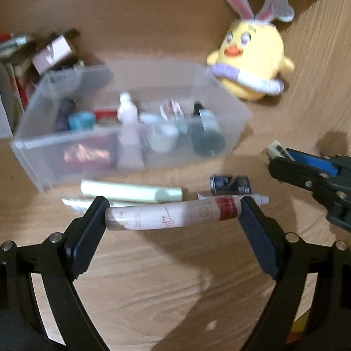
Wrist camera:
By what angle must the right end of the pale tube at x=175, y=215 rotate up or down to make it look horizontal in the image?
Turn it 7° down
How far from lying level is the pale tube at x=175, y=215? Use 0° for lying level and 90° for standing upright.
7°
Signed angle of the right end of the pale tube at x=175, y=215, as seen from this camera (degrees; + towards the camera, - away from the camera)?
-4
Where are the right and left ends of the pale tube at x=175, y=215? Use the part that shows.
x=245, y=203 and x=105, y=221
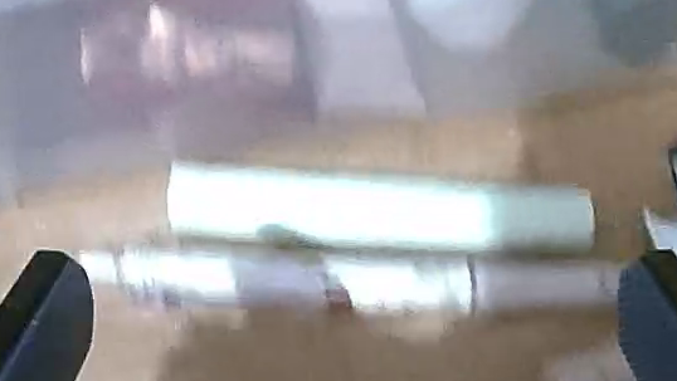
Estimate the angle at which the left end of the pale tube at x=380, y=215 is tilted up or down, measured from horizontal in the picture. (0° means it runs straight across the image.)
4° up
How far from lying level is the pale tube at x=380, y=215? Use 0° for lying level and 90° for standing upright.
0°
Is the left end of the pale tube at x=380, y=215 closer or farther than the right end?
Closer
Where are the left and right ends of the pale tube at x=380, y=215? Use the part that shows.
x=166, y=196 and x=595, y=225
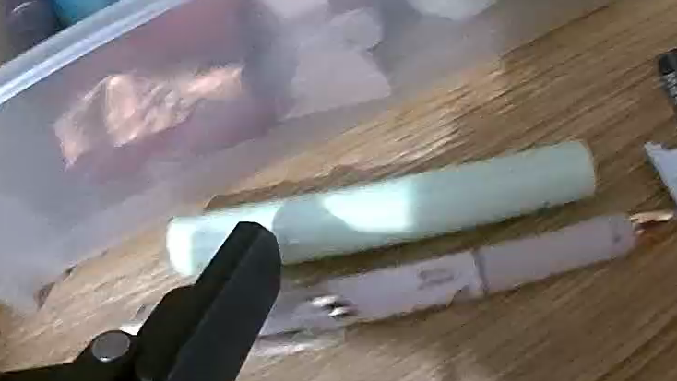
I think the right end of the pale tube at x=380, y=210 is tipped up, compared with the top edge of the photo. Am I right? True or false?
True
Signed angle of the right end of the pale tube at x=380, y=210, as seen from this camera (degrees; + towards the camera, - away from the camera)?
2
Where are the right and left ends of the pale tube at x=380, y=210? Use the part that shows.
x=595, y=173 and x=164, y=234
